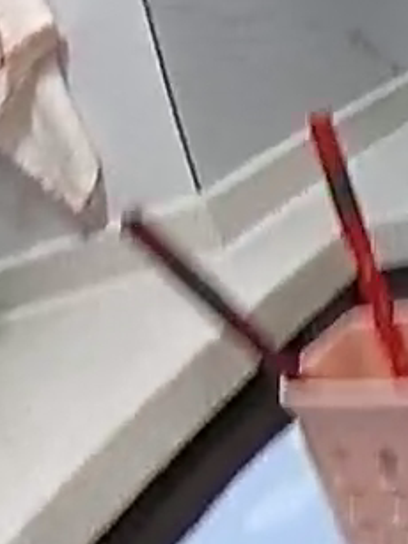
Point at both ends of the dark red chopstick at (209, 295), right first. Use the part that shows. (293, 374) and (127, 216)
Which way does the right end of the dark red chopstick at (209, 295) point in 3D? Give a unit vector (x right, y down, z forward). [0.72, 0.67, 0.18]
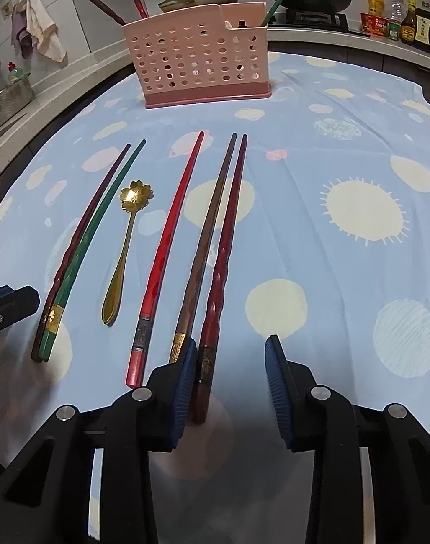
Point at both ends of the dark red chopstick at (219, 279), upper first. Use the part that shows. (245, 134) and (196, 423)
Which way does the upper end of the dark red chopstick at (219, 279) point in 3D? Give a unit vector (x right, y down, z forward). [0.16, -0.85, 0.50]
